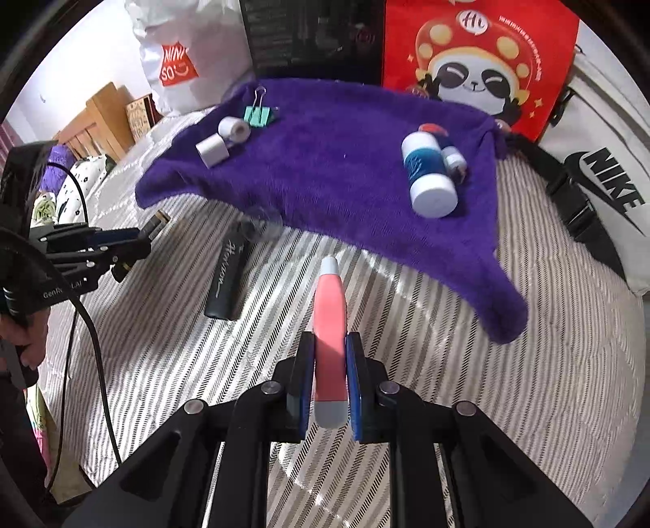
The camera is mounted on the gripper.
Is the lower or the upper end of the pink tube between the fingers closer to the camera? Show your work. Ends: lower (331, 428); upper (329, 256)
Axis, upper to lower (right, down, forward): [0.00, 0.87, -0.49]
Result: Lower.
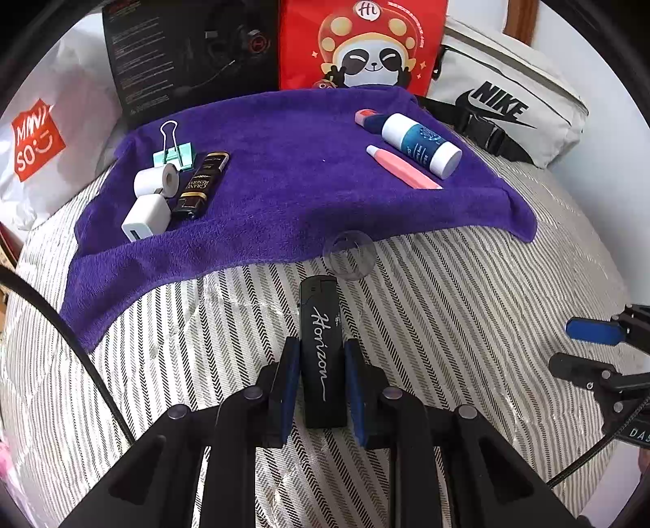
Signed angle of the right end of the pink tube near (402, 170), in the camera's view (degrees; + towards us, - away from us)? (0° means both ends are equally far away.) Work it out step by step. Ends: right (438, 194); left (366, 148)
Axis, left to right (right, down, forward): [0.66, 0.64, -0.40]
Result: 23
